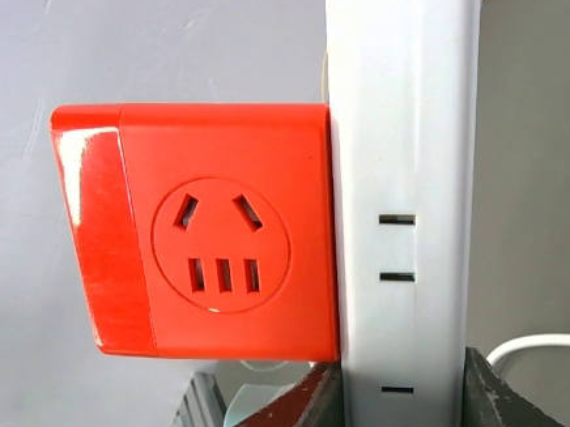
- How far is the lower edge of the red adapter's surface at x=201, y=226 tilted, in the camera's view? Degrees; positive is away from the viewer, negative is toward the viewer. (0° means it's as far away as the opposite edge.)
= 13
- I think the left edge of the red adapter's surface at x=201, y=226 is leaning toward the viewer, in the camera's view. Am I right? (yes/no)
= no
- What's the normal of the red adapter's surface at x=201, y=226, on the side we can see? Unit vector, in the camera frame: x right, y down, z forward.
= [-0.26, 0.18, -0.95]
